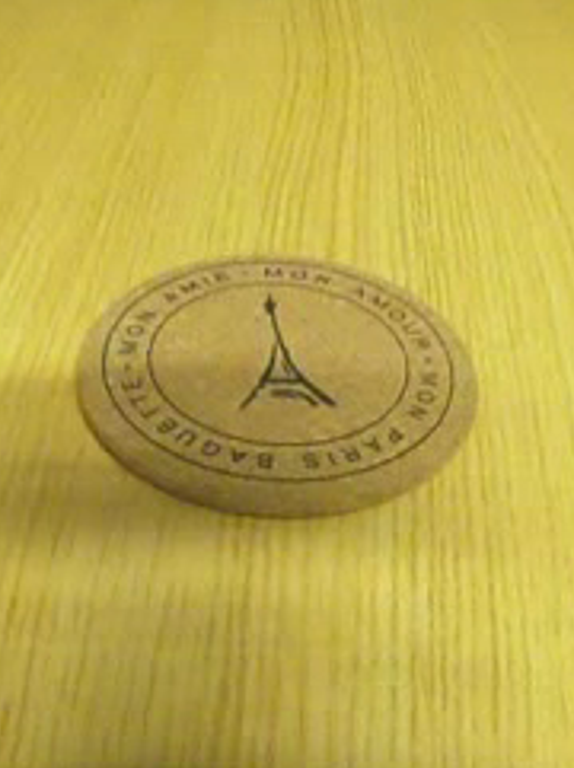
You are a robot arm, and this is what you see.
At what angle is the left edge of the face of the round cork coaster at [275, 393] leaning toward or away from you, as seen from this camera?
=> Toward by 4 degrees.
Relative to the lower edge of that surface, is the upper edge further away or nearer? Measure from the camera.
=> Further away.
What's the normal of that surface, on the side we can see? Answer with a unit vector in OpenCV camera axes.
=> x=0.06, y=-0.72, z=-0.70
